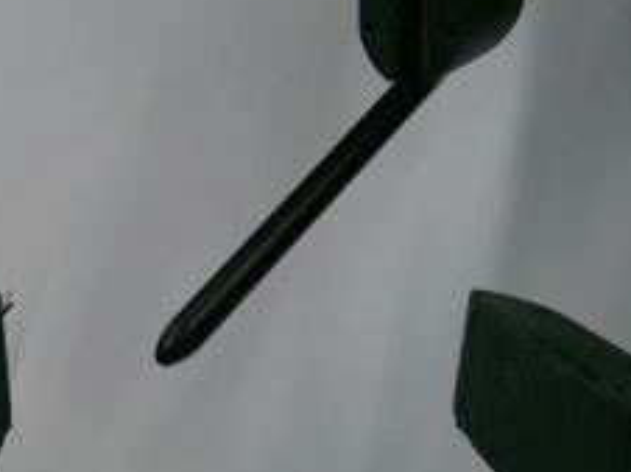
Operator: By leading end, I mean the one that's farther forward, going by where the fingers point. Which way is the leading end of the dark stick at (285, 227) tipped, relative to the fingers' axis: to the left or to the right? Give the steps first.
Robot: Ends: upper (424, 76); lower (161, 362)
Axis, lower to upper (right, down, forward): [0.59, -0.67, 0.46]
Fingers: [-0.22, -0.22, 0.95]
Result: To the right.
